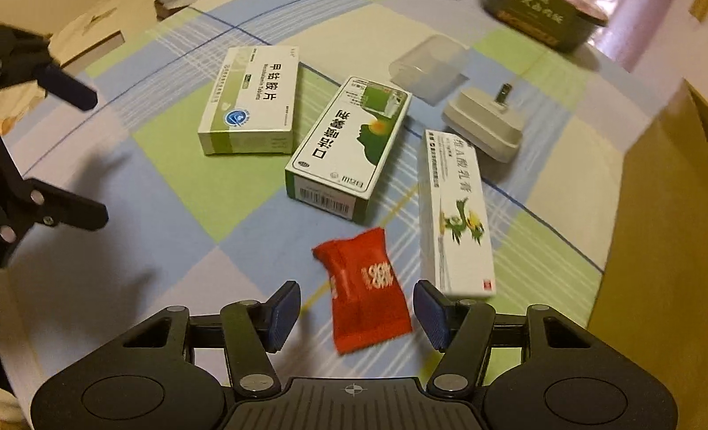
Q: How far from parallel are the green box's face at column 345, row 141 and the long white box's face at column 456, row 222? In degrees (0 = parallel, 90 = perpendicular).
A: 1 degree
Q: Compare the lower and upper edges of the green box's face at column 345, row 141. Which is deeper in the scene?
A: The upper edge
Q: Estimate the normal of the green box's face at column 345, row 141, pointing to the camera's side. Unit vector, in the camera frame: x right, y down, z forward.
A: (0.11, -0.51, -0.85)
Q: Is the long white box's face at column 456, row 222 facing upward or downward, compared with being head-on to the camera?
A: Upward
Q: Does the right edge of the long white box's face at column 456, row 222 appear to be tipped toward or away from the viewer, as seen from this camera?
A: Away from the viewer
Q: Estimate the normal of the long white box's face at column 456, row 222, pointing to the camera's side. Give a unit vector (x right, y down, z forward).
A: (0.10, -0.51, -0.85)
